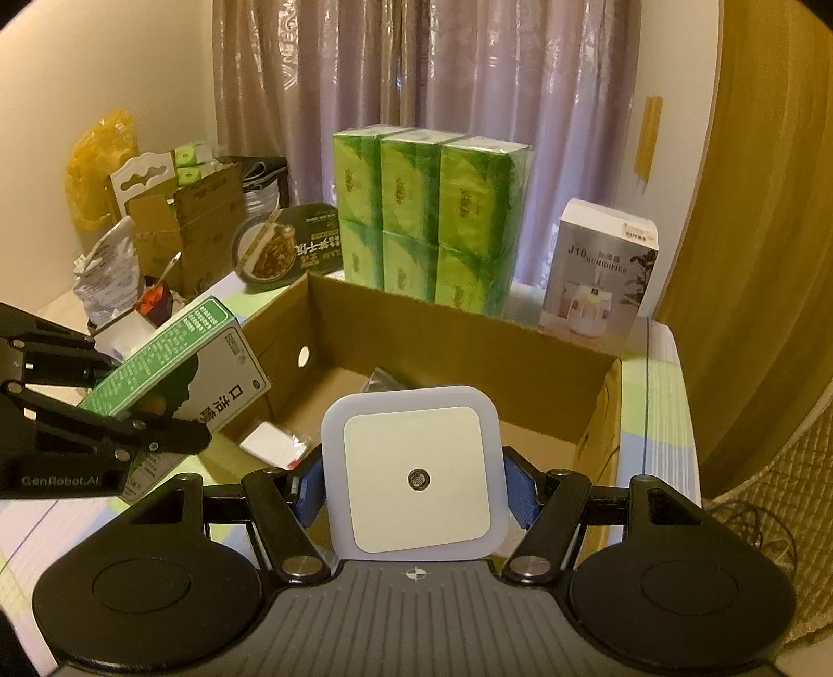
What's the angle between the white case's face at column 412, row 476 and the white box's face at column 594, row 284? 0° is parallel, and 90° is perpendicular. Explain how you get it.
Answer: Normal (right, down, forward): [0.13, -0.34, -0.93]
Other normal: [-0.47, 0.52, -0.71]
Result: 65°.
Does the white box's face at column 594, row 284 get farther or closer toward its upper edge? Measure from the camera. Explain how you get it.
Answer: Normal (right, down, forward): [-0.47, 0.52, -0.71]
Result: Closer.
